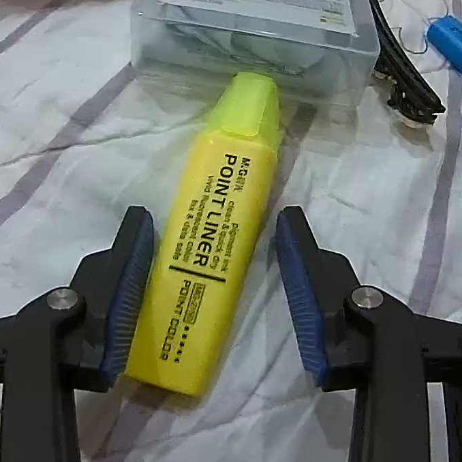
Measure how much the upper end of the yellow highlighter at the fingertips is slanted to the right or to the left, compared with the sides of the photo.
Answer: 17 deg to the right
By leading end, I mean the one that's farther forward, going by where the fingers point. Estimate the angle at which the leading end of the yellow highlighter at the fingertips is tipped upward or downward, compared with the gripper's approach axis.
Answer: 41 deg upward
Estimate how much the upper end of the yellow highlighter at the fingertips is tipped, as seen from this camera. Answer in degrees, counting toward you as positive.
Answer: -19
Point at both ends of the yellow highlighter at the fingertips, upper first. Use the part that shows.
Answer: 258,74 and 163,388
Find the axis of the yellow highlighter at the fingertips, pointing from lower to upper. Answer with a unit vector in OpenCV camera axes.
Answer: x=0.26, y=-0.92, z=0.29
